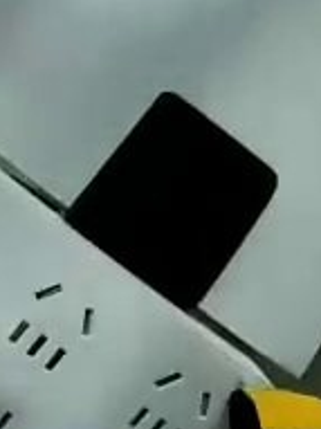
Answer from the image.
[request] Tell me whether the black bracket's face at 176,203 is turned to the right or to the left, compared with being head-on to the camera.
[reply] right
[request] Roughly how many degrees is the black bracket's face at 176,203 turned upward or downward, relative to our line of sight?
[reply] up by 9 degrees
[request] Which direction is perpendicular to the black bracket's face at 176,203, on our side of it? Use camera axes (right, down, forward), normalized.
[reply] (0.19, -0.12, -0.97)
